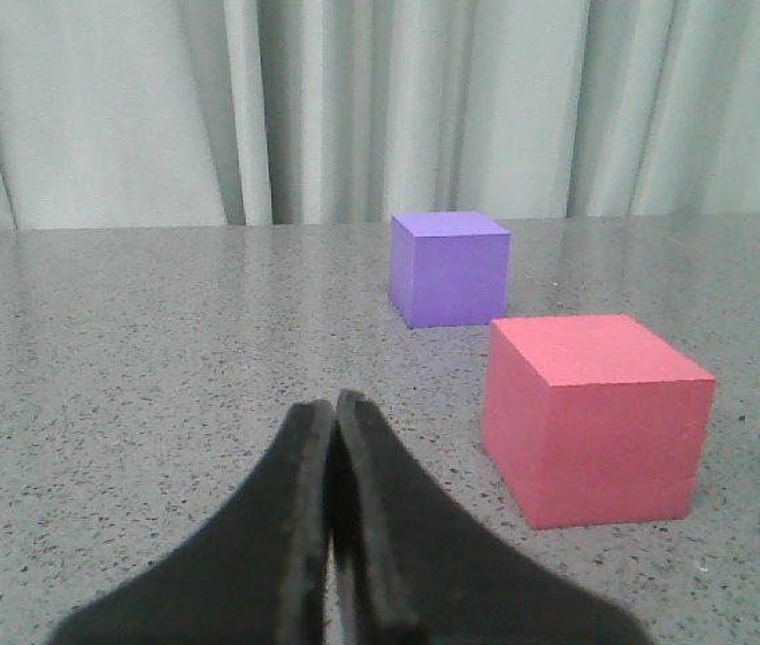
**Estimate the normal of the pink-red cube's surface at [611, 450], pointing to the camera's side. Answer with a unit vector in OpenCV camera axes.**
(0.17, 0.39, -0.91)

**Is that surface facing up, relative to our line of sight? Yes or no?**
No.

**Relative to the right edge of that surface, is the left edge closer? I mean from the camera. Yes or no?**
Yes.

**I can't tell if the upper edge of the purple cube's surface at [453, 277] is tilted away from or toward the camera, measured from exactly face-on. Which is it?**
Toward.

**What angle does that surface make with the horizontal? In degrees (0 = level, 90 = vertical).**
88°.

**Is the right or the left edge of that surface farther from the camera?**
Right.

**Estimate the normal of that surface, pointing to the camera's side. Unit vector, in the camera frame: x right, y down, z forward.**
(0.23, 0.42, -0.88)

